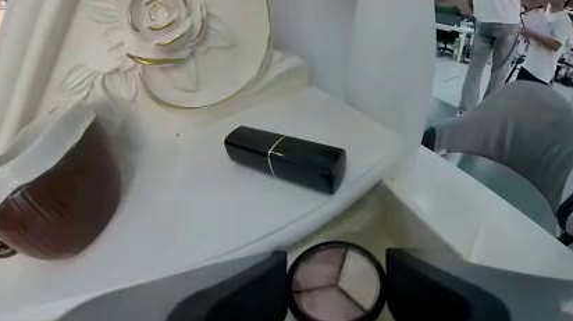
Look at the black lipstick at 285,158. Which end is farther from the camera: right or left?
Left

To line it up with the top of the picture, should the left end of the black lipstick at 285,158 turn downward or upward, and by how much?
Turn it 18 degrees down

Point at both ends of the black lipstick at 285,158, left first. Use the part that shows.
224,138 and 343,176

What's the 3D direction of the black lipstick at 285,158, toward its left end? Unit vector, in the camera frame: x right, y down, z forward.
x=-0.82, y=-0.27, z=0.50

